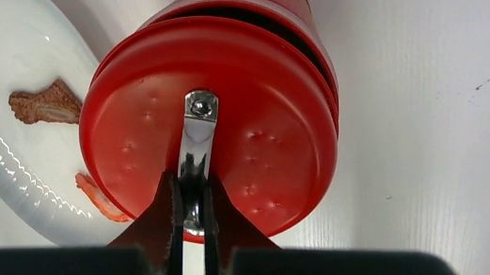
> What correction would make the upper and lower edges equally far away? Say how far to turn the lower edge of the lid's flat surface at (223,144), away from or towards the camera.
turn it 36° towards the camera
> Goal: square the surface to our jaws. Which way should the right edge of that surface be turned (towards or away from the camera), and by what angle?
turn it 8° away from the camera
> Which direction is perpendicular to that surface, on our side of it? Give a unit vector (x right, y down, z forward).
[-0.04, 0.57, -0.82]
